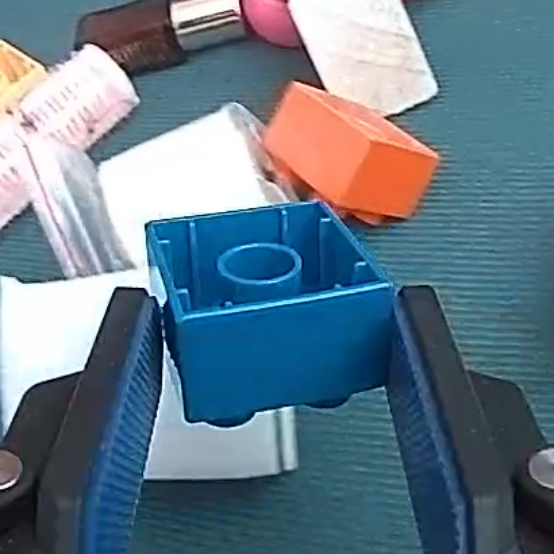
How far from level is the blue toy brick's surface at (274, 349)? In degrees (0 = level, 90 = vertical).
67°

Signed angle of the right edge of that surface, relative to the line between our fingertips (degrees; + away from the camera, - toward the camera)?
10

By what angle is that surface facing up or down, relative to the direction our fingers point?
2° down

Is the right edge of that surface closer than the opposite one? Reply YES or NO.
NO

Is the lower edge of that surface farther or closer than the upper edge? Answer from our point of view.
farther

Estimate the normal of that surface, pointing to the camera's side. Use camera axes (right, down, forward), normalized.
x=0.18, y=0.48, z=-0.86

